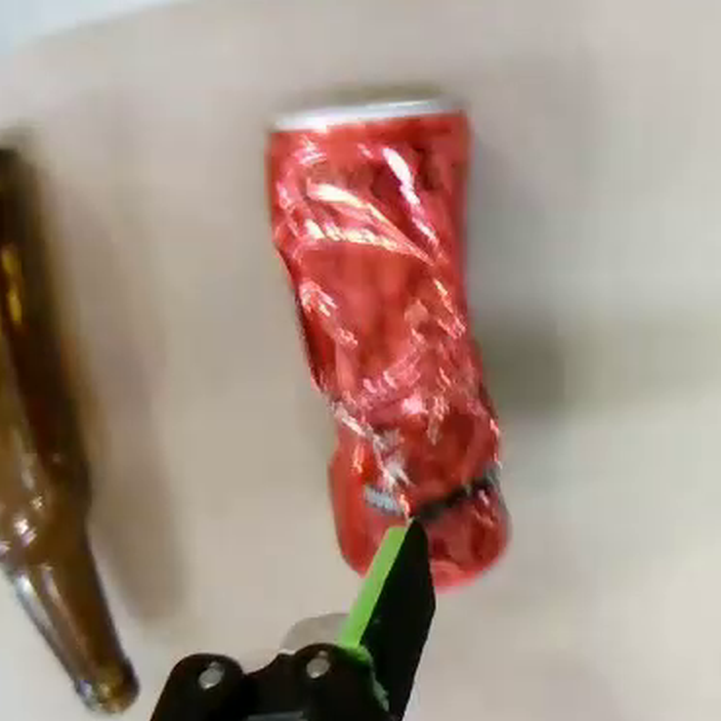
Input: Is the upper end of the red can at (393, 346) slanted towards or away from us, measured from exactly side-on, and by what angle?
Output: 24° towards us
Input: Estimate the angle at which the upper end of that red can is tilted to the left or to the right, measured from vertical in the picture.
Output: 11° to the left
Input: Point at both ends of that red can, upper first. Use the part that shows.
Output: (354, 103) and (446, 586)
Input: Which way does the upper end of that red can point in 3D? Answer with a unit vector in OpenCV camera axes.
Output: (-0.20, -0.91, -0.37)
